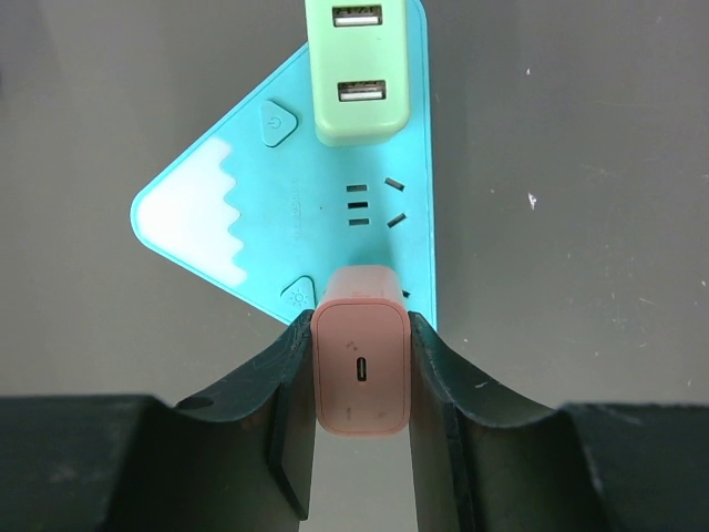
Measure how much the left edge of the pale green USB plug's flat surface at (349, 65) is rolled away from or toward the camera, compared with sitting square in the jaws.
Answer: Toward the camera by 1 degree.
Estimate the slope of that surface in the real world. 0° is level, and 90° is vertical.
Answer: 11 degrees.
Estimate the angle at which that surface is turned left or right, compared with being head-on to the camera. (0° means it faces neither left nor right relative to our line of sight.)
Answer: Left by 2 degrees.
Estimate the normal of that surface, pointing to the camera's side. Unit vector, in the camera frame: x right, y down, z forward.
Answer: (-0.02, 0.23, -0.97)
